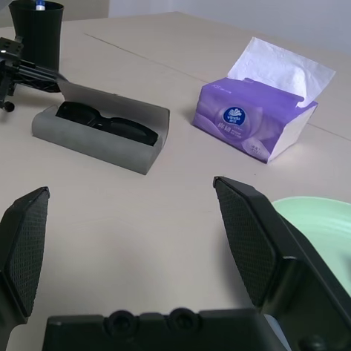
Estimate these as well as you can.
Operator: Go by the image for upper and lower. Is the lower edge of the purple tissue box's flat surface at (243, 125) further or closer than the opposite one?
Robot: Further
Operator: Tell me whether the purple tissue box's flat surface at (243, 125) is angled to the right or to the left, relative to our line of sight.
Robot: To the left
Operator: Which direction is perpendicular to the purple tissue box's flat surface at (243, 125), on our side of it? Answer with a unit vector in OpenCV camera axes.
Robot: (-0.61, 0.35, -0.71)
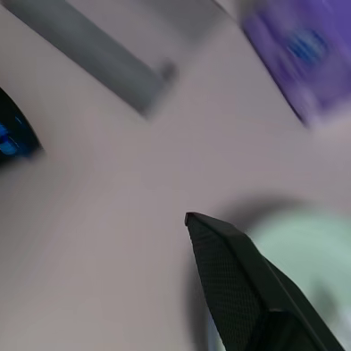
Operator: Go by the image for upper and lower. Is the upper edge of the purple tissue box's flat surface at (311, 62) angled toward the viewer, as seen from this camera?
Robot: Yes
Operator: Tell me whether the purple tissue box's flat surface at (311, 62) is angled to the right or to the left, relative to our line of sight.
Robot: To the left
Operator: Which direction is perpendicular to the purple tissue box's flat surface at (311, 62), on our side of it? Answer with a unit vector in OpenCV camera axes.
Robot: (-0.75, 0.35, -0.57)
